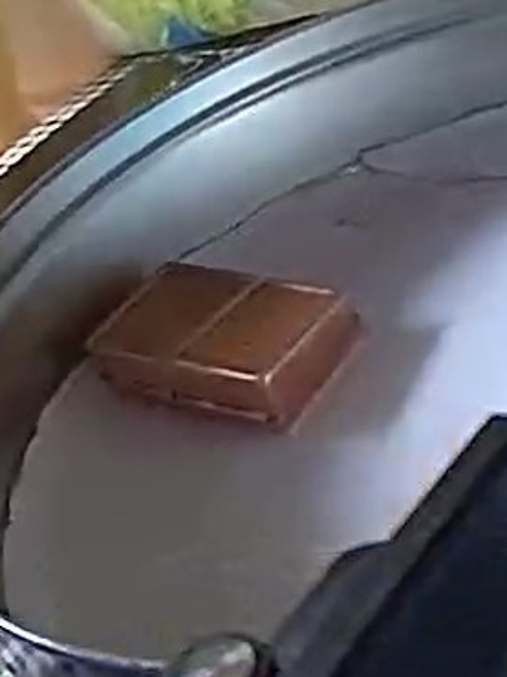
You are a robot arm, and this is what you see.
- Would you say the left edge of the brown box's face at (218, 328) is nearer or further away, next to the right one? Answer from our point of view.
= further away
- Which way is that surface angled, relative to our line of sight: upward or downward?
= up
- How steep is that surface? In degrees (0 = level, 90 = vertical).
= 3°
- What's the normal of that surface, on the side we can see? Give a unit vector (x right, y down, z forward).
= [-0.35, -0.79, -0.50]
